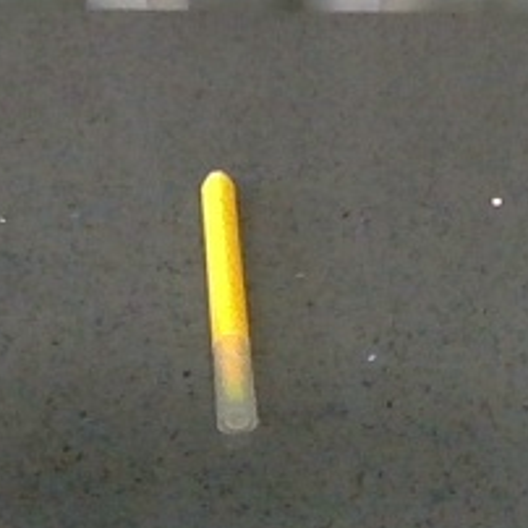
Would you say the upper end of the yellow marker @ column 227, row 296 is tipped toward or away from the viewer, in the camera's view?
Away from the viewer.

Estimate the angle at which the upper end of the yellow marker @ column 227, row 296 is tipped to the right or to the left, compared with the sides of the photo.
To the left by 5°.

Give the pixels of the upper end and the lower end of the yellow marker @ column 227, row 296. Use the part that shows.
column 216, row 171 and column 238, row 432

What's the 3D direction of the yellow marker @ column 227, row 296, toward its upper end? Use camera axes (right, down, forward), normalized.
[-0.10, -0.77, 0.64]

